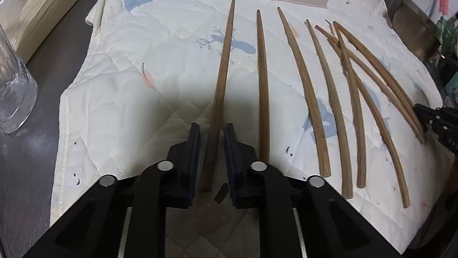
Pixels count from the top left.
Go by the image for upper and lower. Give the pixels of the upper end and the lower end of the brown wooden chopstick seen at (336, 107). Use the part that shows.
(307, 19) and (347, 198)
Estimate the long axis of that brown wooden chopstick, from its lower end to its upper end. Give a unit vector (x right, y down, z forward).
[0.12, -0.88, 0.46]
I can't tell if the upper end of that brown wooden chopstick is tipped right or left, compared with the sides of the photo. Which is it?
Left.
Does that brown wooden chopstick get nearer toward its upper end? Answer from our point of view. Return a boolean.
False
